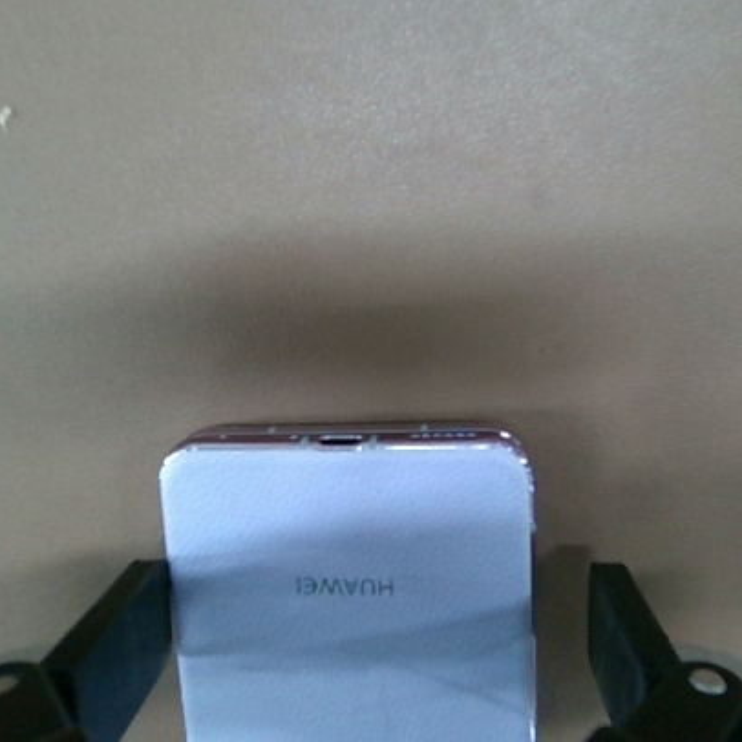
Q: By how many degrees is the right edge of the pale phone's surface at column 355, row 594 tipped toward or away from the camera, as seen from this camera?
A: 8 deg toward the camera
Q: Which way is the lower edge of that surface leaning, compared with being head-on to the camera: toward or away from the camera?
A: away from the camera
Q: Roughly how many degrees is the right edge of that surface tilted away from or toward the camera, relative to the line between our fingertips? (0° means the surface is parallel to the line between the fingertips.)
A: 2 deg toward the camera
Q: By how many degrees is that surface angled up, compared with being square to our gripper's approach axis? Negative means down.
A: -4
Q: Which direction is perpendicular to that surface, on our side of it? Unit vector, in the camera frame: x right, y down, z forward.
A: (-0.11, 0.23, -0.97)
